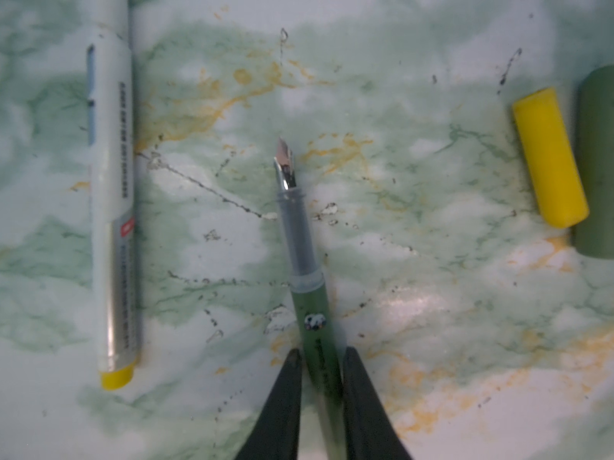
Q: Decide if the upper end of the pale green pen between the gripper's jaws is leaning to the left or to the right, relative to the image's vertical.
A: To the left.
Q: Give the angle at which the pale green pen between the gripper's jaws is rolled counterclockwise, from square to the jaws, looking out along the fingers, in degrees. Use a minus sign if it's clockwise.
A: 12
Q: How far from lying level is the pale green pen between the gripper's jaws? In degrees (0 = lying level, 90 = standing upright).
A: 6 degrees.
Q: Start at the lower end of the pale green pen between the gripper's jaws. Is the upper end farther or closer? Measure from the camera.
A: Closer.
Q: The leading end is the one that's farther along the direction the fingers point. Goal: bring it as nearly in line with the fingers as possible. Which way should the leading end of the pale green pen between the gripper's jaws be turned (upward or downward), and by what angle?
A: Turn it downward by 68 degrees.
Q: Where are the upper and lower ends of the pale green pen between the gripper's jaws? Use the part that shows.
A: 279,138 and 341,458
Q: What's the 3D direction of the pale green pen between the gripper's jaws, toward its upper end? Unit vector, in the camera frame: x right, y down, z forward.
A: x=-0.20, y=-0.97, z=-0.12
